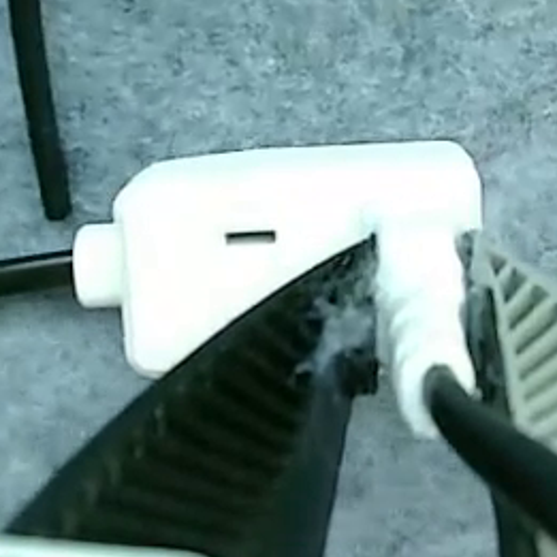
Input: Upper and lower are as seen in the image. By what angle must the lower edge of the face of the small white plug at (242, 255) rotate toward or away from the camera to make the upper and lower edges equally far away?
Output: turn it 11 degrees toward the camera
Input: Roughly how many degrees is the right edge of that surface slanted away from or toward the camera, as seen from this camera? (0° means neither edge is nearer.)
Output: 5 degrees toward the camera
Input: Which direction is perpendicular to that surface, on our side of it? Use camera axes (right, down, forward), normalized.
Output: [-0.05, 0.22, -0.97]
